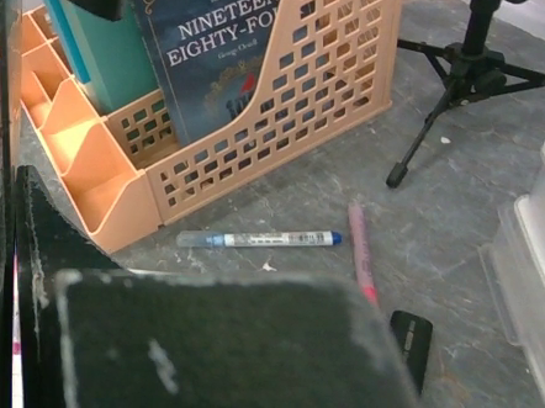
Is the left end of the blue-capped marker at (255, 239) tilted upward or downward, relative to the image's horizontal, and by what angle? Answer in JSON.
{"direction": "down", "degrees": 1}
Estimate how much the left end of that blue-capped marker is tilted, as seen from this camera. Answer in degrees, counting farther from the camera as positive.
2
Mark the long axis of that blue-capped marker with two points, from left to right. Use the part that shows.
(176, 240) and (342, 238)
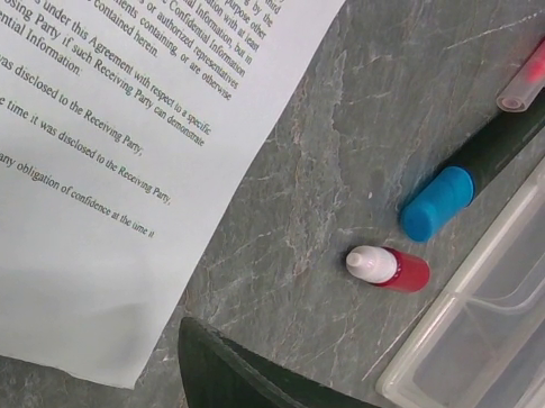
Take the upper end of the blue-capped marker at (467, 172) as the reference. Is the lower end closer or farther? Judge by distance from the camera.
closer
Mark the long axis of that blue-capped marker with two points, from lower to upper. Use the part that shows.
(407, 236) and (542, 96)
